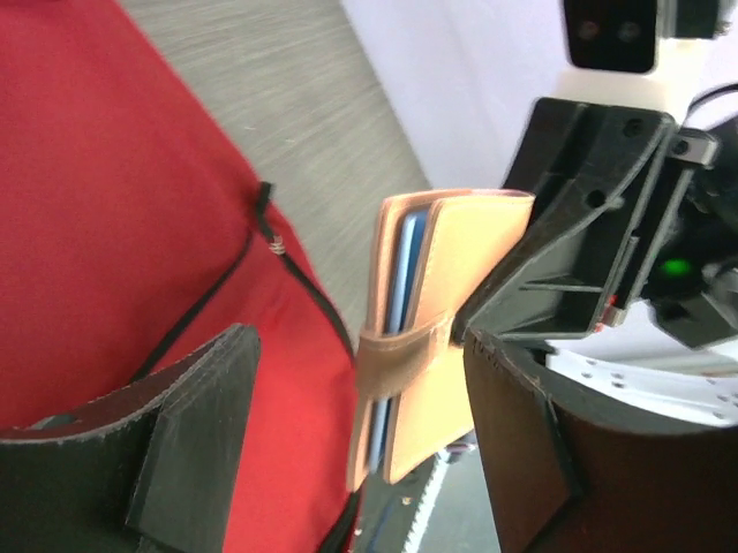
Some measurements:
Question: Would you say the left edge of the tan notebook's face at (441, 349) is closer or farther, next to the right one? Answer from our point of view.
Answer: closer

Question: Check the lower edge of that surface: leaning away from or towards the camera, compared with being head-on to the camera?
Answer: away

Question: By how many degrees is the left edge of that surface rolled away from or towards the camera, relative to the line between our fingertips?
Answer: 41 degrees towards

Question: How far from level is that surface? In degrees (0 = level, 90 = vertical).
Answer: 29 degrees

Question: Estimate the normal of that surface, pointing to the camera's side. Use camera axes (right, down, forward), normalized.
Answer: (0.66, 0.24, -0.71)

